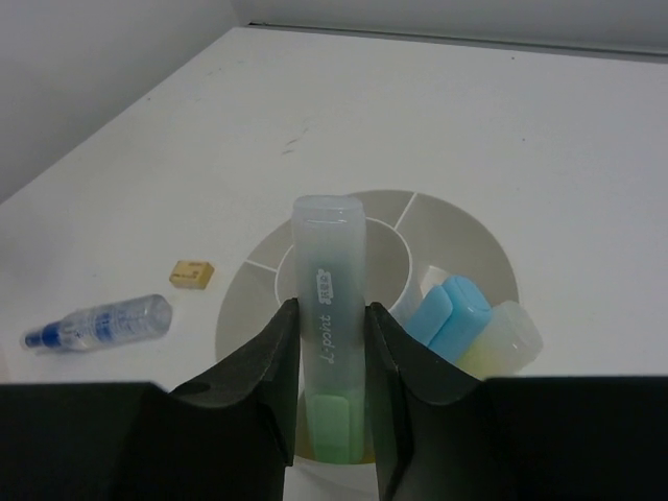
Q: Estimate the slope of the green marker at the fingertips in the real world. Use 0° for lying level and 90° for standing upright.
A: 56 degrees
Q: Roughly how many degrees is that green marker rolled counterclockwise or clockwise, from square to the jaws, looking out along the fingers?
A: counterclockwise by 2 degrees
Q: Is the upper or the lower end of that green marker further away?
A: lower
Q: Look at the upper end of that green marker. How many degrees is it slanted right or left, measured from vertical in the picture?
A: left by 3 degrees
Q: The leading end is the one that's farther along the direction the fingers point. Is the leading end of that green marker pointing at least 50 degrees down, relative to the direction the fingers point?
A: no
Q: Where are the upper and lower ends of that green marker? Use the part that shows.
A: (326, 195) and (340, 464)
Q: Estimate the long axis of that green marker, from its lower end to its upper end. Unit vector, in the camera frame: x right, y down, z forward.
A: x=-0.05, y=-0.95, z=-0.31
